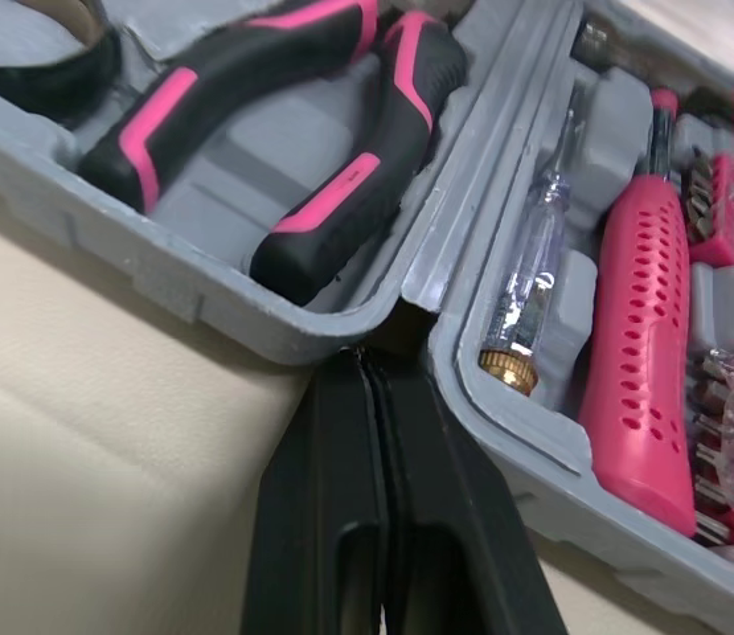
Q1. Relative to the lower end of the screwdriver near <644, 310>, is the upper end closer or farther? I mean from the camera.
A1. farther

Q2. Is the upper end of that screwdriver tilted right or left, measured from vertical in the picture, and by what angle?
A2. 4 deg right

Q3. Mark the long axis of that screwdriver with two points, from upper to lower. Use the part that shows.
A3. <659, 89> and <629, 523>

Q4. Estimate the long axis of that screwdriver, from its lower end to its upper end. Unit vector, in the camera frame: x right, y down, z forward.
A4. (0.37, -0.68, 0.64)

